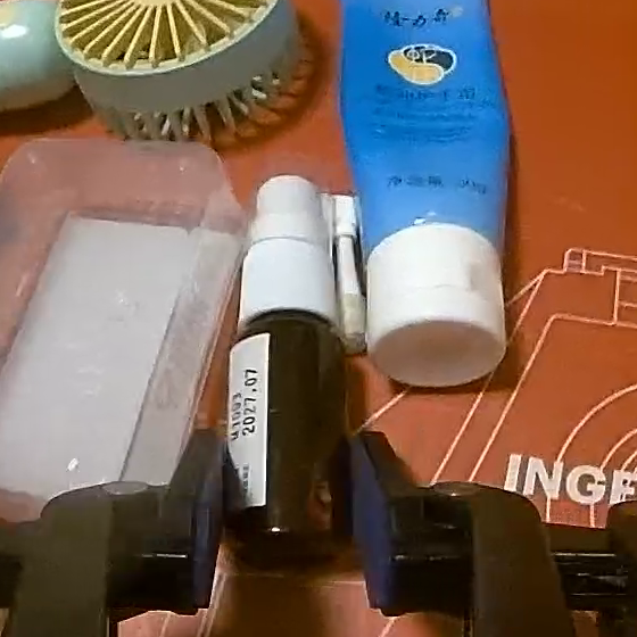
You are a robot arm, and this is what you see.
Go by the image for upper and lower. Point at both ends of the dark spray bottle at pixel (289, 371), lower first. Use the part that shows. (289, 566) and (289, 175)
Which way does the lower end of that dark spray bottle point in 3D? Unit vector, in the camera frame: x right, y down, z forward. [0.03, 0.65, -0.76]
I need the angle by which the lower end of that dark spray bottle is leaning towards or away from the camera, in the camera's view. Towards by 49 degrees
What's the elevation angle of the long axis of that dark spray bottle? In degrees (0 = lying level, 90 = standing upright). 22 degrees
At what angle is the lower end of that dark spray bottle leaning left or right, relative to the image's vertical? 0 degrees
